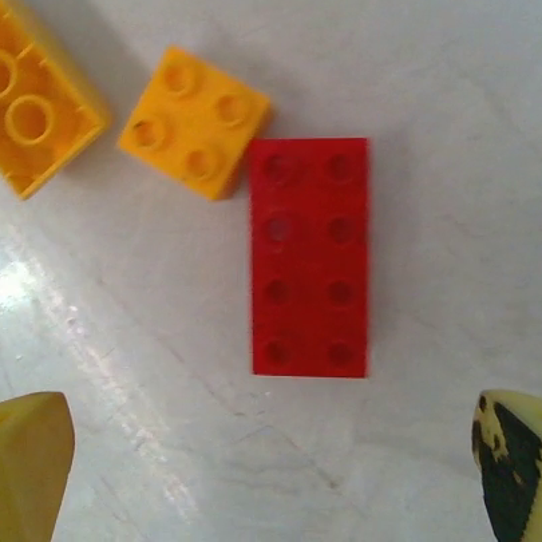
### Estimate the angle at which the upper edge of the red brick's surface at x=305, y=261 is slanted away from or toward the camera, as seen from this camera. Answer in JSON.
{"direction": "toward", "degrees": 5}

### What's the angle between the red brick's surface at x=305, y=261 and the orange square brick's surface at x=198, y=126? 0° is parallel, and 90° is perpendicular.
3°.

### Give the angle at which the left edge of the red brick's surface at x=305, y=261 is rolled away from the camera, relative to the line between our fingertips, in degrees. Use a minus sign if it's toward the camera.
9

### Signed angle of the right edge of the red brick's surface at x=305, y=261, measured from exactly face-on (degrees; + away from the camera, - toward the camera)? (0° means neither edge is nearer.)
-5

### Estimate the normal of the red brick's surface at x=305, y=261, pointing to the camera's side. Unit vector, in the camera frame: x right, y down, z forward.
x=-0.15, y=0.10, z=-0.98

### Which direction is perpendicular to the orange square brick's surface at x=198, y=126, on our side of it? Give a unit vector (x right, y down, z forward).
x=-0.11, y=0.14, z=-0.98

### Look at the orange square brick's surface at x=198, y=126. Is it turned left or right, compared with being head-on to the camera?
Left.

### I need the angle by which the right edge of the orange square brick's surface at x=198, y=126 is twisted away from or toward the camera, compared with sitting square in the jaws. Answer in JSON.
{"direction": "toward", "degrees": 6}

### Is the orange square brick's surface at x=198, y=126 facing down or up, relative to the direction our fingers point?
Up.

